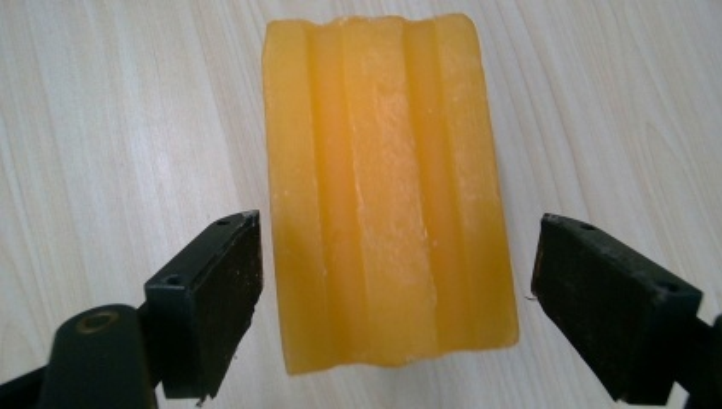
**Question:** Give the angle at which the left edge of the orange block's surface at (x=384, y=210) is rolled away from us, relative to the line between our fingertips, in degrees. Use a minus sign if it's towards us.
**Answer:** -2

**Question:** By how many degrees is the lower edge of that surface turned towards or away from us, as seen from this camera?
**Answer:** 5° towards

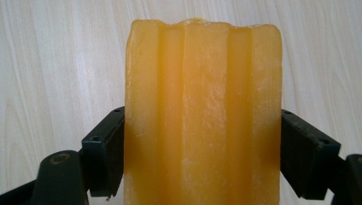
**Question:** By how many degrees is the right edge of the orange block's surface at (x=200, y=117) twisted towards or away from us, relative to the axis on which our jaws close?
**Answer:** 1° towards

